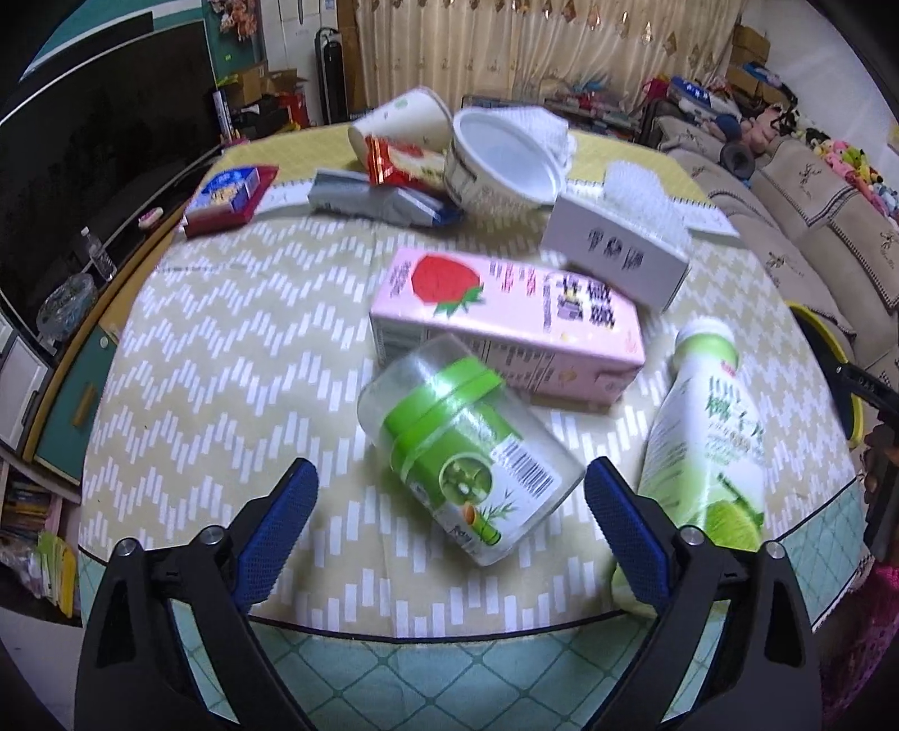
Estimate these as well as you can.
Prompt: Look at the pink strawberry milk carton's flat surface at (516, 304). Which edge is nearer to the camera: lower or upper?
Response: The lower edge.

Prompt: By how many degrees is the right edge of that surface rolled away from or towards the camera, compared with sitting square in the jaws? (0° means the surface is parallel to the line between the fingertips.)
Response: Away from the camera by 2°.

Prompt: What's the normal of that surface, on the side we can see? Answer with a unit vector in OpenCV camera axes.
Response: x=0.06, y=-0.53, z=-0.85

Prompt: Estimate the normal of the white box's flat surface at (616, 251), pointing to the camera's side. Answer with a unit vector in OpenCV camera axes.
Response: x=-0.55, y=0.41, z=-0.72

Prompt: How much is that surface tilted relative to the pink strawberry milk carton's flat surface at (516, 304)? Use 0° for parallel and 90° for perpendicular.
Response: 69°.

